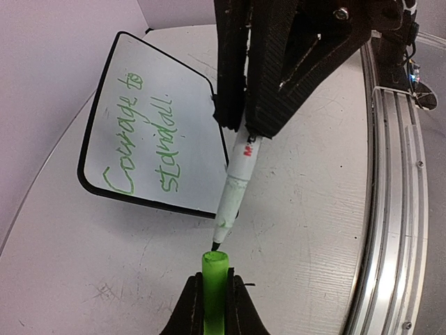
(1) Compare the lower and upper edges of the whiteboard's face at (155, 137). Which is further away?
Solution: Upper.
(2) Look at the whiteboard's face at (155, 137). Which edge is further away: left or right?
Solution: Right.
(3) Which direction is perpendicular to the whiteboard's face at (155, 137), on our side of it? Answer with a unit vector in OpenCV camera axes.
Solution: x=0.70, y=-0.46, z=-0.55
